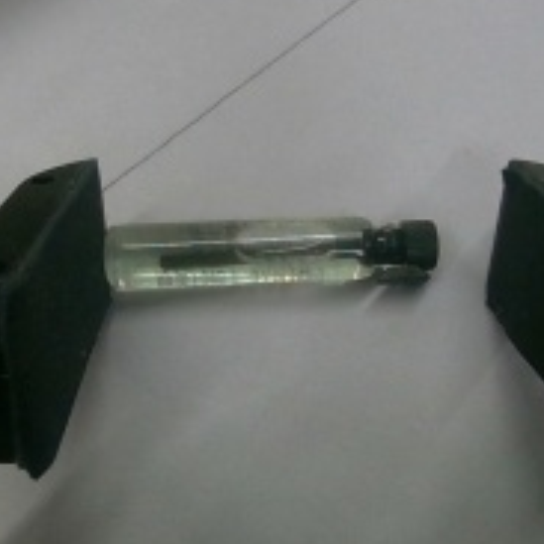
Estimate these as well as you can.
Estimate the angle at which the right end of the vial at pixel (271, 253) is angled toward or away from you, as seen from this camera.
1° toward me
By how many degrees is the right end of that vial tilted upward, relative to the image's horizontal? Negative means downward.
1
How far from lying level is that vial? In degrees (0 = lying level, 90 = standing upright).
3°
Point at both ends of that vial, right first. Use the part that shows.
(438, 249) and (105, 258)
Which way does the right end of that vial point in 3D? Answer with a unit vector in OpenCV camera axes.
x=1.00, y=-0.02, z=-0.01
